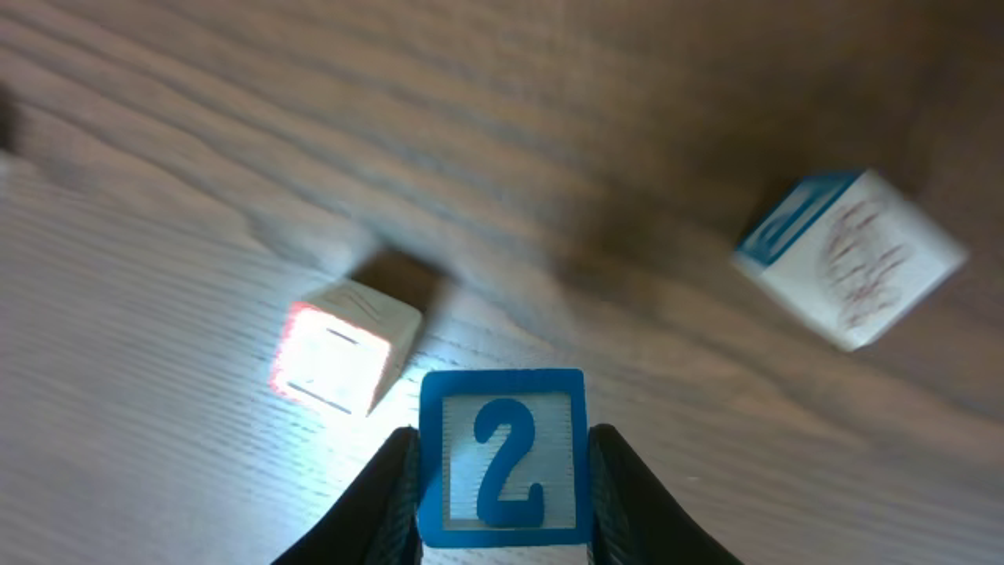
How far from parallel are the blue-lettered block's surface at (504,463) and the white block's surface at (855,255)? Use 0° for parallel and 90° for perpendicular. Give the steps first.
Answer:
Normal (right, down, forward): (0.03, -0.26, -0.97)
Other normal: (-0.16, 0.21, -0.96)
Result: 29 deg
